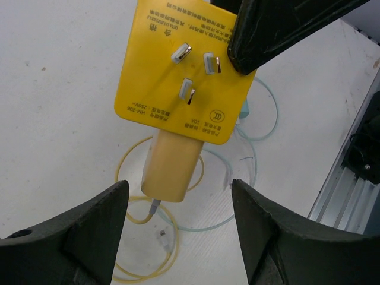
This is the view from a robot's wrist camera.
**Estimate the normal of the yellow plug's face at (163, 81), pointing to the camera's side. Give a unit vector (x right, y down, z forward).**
x=0.04, y=0.35, z=-0.94

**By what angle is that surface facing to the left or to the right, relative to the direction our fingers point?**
Right by 3 deg

